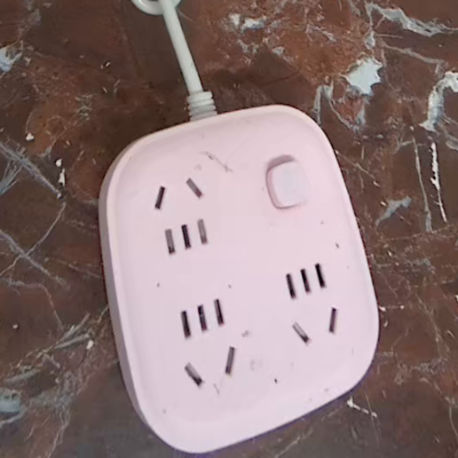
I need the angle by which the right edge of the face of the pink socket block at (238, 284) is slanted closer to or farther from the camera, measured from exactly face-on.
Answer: Farther by 20°
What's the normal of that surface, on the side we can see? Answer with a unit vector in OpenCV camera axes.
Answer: x=0.32, y=0.01, z=-0.95
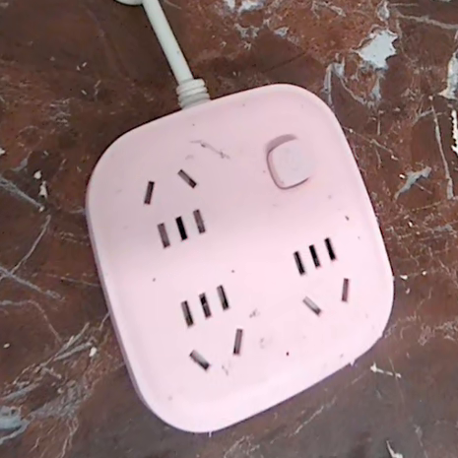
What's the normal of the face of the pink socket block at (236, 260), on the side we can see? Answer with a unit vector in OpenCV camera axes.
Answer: x=0.22, y=-0.06, z=-0.97
